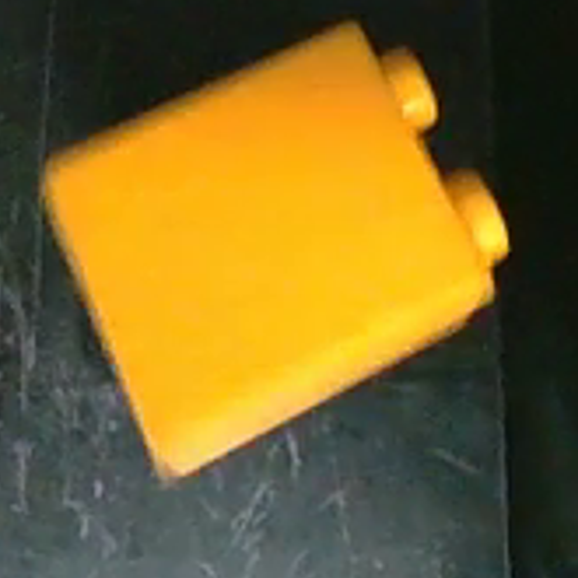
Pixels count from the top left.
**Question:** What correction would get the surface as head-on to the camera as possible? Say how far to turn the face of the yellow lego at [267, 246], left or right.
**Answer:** turn it left by 3 degrees

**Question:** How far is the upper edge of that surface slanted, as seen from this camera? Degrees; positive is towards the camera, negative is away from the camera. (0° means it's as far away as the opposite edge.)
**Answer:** 4

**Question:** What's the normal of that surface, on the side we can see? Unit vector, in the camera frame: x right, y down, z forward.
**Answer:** x=0.06, y=0.10, z=-0.99

